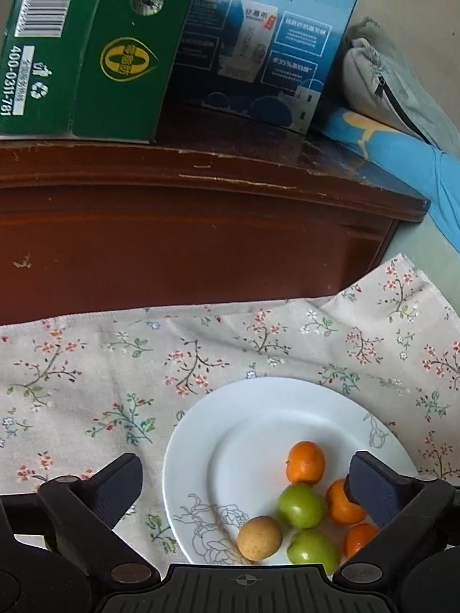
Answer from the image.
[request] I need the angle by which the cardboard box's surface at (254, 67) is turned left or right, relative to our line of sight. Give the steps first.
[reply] Normal (right, down, forward): (-0.06, 0.56, -0.82)
Result: 0 deg.
